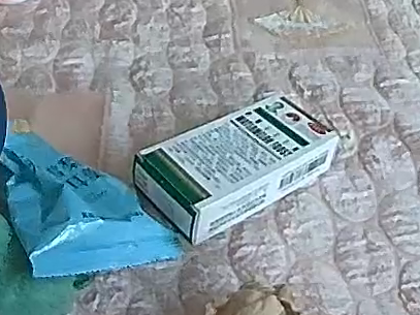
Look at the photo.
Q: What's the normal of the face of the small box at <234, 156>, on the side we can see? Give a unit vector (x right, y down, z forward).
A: x=0.12, y=-0.73, z=-0.67
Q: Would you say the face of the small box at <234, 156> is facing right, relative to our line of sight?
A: Yes
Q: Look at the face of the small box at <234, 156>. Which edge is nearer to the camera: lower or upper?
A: Lower
